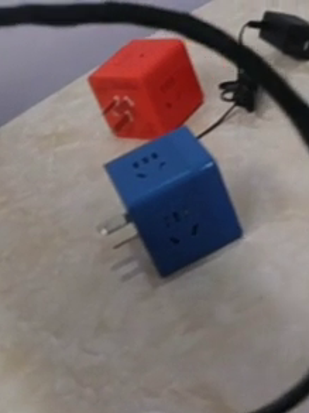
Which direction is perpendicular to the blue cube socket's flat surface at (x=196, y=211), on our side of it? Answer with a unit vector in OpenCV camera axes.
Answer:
(0.27, 0.47, -0.84)
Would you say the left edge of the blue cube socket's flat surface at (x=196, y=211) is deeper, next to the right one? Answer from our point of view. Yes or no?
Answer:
No
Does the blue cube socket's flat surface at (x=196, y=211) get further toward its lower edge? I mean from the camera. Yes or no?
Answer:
Yes
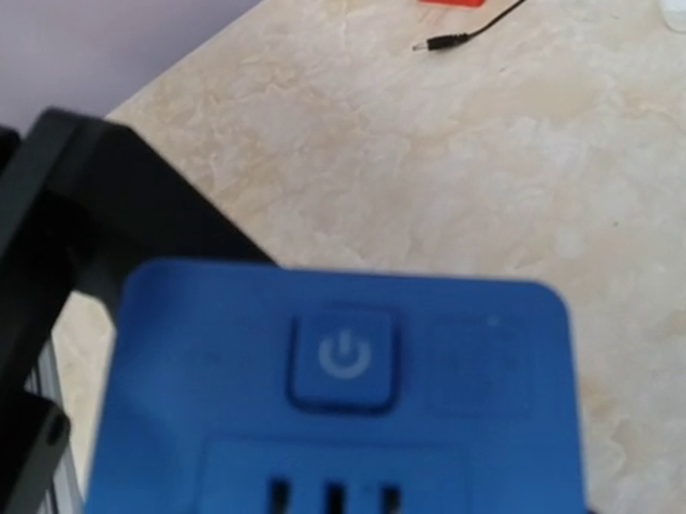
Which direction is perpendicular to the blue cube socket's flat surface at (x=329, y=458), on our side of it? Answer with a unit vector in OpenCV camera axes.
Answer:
(0.01, -0.49, -0.87)
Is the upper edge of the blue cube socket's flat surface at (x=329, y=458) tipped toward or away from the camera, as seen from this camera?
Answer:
Away from the camera
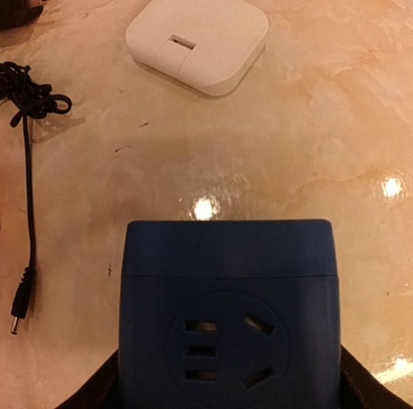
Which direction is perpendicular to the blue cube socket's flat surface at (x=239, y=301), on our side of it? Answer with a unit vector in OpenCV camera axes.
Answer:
(-0.10, -0.35, -0.93)
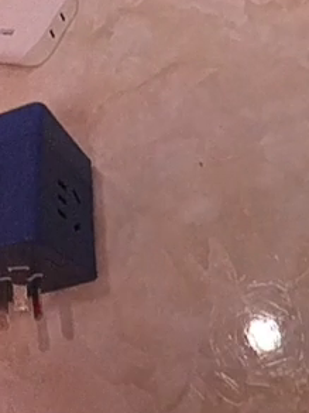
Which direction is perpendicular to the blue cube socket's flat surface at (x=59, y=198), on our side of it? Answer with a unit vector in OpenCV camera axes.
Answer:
(0.93, -0.21, -0.30)
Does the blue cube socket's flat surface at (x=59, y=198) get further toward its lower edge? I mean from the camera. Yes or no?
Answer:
No
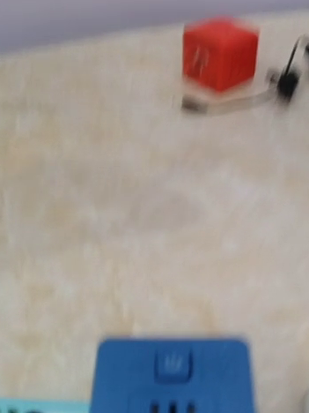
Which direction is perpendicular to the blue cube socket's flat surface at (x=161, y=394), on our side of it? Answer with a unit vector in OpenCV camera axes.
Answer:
(-0.02, -0.72, -0.69)
